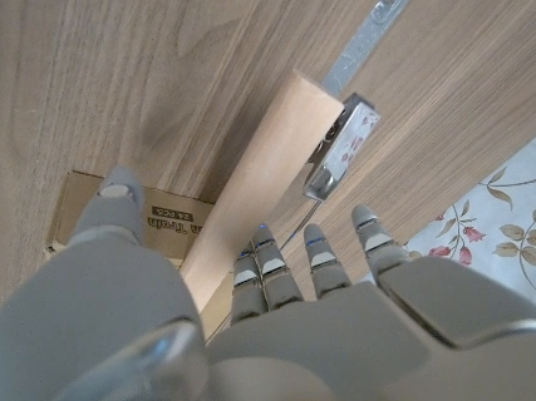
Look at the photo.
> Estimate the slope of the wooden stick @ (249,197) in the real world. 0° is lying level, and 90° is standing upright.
1 deg
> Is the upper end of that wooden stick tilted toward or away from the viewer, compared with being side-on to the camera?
Toward
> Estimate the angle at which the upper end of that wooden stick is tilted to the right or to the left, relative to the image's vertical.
32 deg right
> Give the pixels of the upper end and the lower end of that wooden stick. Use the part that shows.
(319,85) and (184,299)
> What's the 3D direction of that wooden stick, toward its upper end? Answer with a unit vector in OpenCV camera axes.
x=0.54, y=-0.73, z=-0.43
